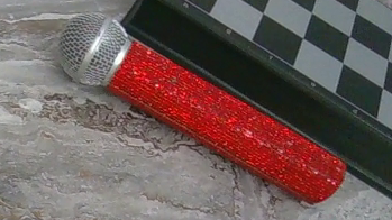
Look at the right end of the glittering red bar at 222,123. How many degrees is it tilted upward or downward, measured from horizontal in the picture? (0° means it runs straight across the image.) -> 30° down
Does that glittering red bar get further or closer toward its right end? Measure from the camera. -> Further
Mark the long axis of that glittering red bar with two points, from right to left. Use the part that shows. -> 337,189 and 119,64
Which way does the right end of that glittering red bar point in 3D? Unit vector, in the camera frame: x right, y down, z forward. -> [0.83, 0.50, 0.25]
